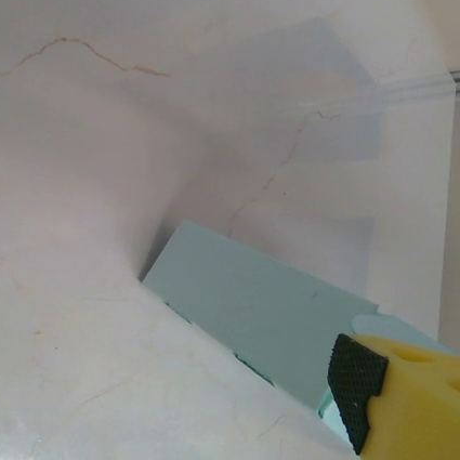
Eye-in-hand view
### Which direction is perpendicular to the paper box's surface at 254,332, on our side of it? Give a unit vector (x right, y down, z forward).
(-0.48, -0.50, -0.72)

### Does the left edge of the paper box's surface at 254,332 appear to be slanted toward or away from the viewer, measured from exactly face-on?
away

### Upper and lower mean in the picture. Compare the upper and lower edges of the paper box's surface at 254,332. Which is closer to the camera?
lower

